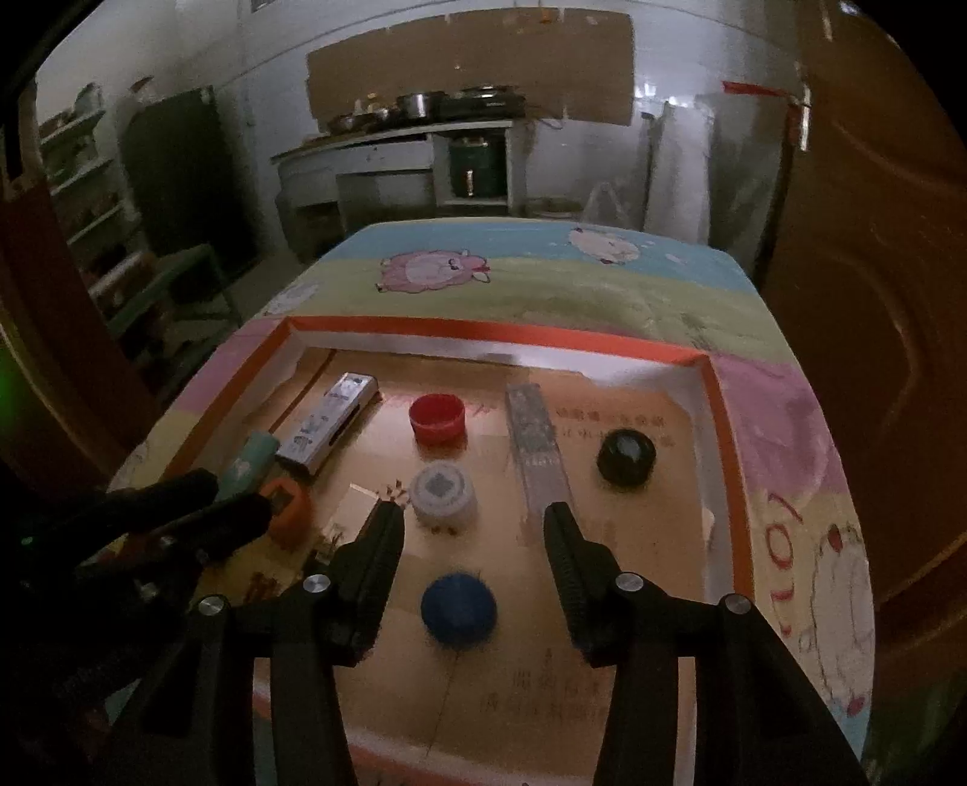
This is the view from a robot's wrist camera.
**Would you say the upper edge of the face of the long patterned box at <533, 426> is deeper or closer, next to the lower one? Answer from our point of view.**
Deeper

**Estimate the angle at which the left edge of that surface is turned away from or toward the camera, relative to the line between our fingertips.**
Away from the camera by 7°

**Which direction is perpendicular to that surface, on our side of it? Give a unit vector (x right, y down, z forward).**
(-0.10, -0.77, -0.64)

